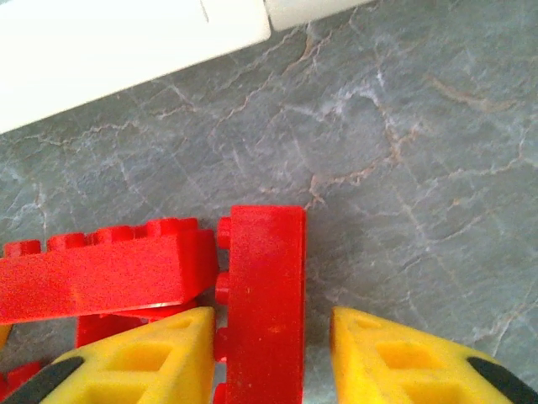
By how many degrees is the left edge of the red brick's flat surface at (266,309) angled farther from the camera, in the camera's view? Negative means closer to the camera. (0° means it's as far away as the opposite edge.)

10

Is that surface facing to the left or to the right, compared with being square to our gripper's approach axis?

Left.

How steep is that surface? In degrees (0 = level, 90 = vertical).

1°.

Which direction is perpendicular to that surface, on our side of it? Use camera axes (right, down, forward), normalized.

(-0.17, -0.04, -0.98)

